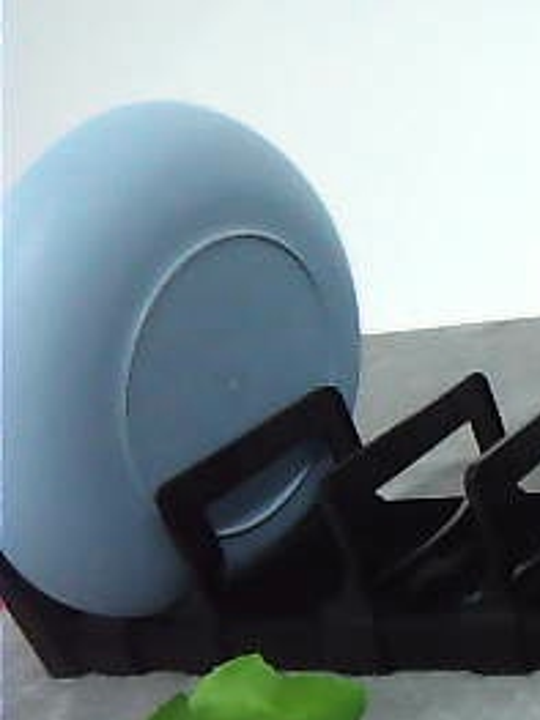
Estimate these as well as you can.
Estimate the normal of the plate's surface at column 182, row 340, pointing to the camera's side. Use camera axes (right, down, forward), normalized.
[0.80, 0.22, -0.57]
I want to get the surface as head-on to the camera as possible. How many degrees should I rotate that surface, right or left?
turn it left by 51°
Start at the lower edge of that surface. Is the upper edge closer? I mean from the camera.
yes
